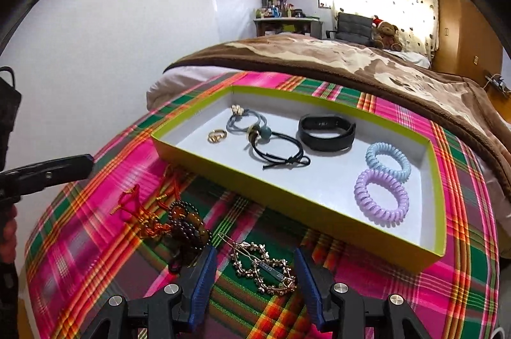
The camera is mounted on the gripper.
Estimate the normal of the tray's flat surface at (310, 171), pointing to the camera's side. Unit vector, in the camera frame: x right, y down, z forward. (-0.09, -0.72, -0.69)
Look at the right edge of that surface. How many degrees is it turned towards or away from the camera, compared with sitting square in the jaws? Towards the camera by 6°
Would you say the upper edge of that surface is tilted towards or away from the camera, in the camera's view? Away from the camera
